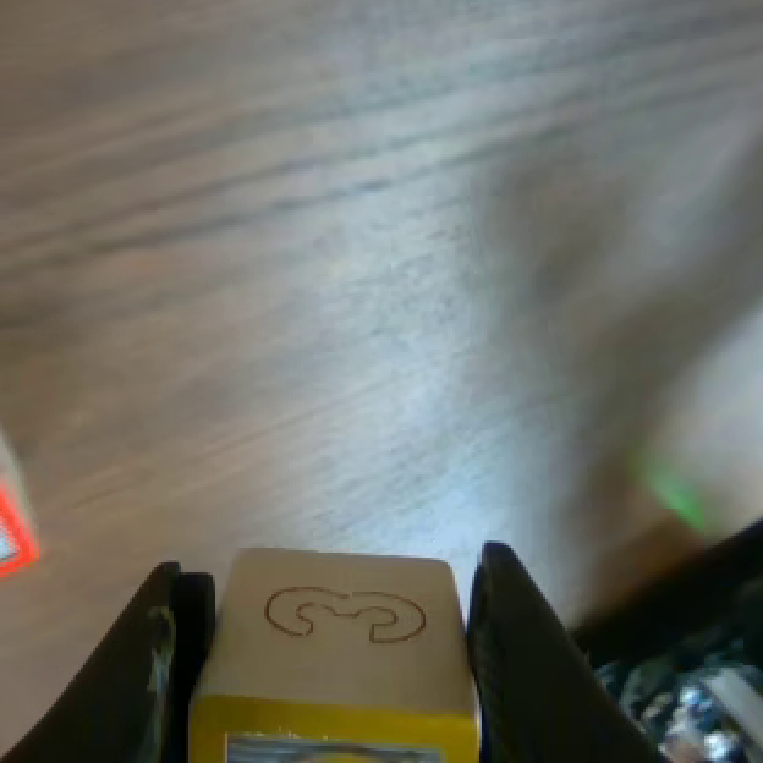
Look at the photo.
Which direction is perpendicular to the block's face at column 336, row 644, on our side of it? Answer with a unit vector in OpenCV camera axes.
(0.08, -0.91, -0.41)

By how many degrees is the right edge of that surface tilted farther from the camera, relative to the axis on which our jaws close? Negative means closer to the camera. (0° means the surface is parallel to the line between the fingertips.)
2

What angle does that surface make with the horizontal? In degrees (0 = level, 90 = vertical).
77 degrees

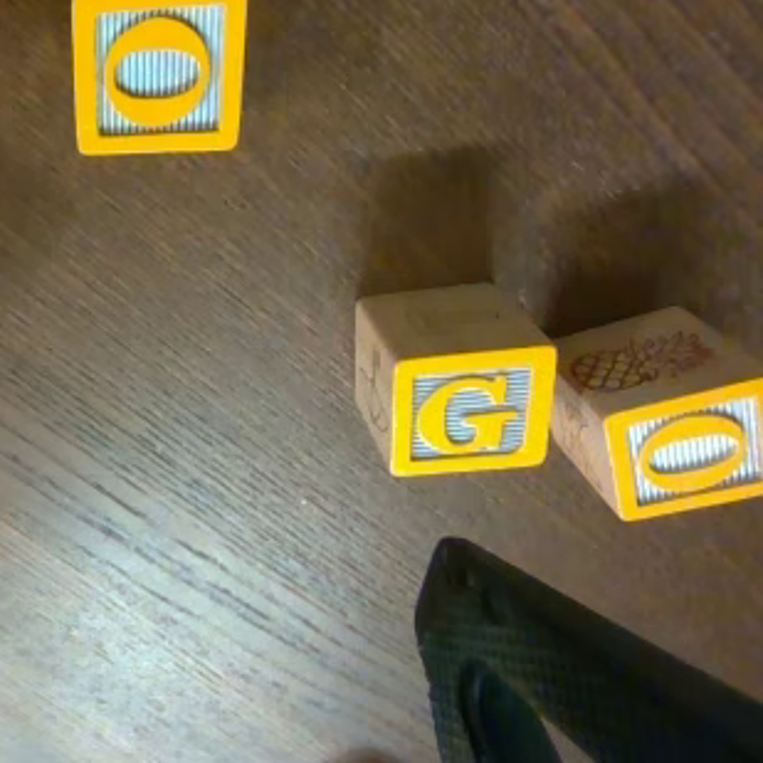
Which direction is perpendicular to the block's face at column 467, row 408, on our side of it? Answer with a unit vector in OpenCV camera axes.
(0.25, 0.51, -0.82)

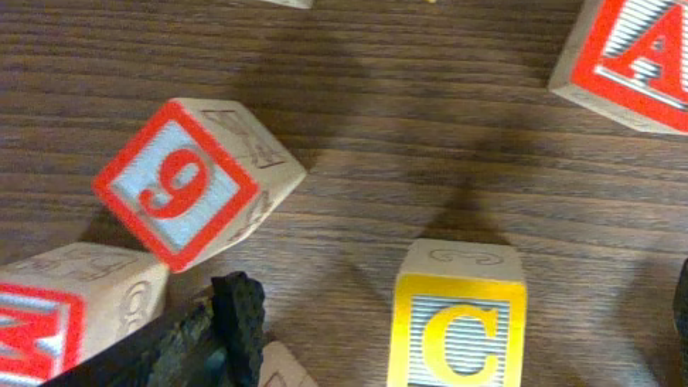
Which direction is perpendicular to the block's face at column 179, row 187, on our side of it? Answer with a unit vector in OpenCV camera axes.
(-0.30, 0.09, -0.95)

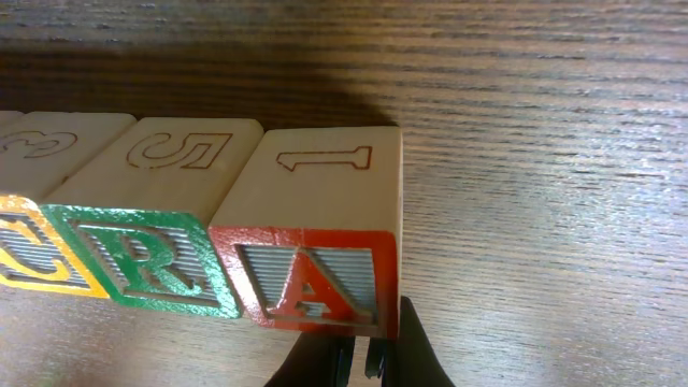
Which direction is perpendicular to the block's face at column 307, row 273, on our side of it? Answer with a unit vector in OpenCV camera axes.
(-0.12, 0.63, -0.77)

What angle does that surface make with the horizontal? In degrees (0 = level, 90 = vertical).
2 degrees

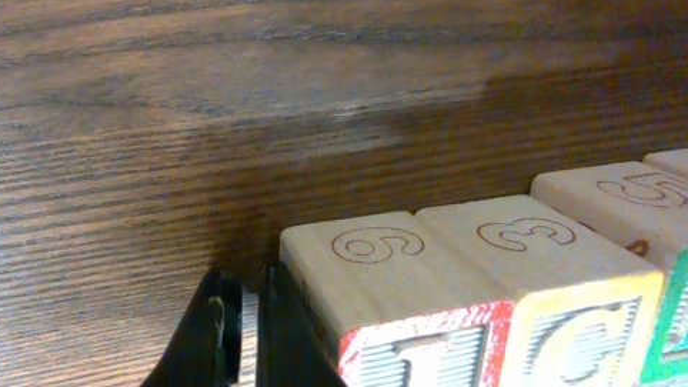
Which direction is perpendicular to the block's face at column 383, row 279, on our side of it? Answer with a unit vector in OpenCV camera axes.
(0.04, -0.87, -0.49)

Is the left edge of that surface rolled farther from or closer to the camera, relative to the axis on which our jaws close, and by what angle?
4 degrees farther

